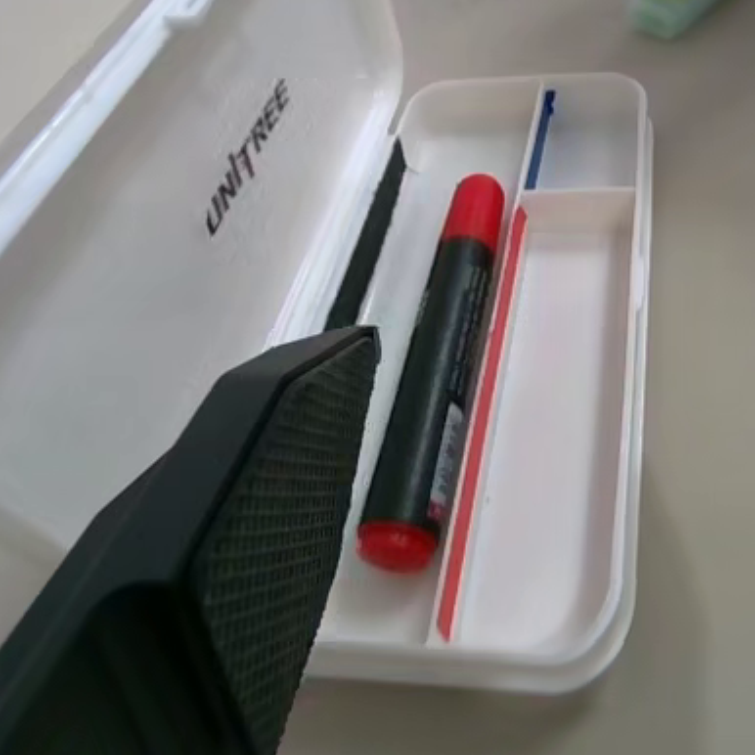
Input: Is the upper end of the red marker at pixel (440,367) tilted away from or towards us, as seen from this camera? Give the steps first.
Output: Ends: upper (486,175); lower (392,570)
Axis, lower to upper (right, down, forward): x=0.23, y=-0.82, z=0.52
Result: away
